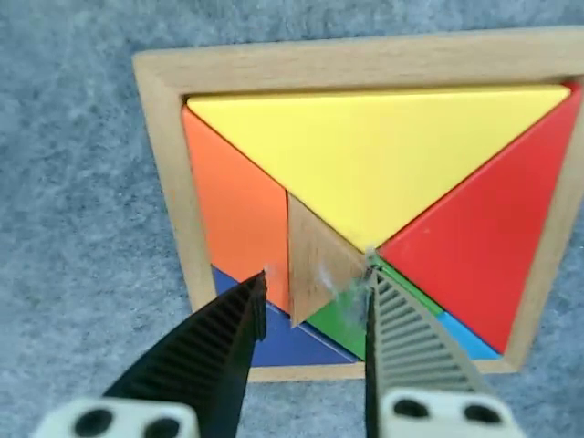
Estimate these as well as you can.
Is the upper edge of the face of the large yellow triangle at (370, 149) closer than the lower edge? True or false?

True.

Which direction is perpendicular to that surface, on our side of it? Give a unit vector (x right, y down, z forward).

x=0.01, y=0.51, z=-0.86

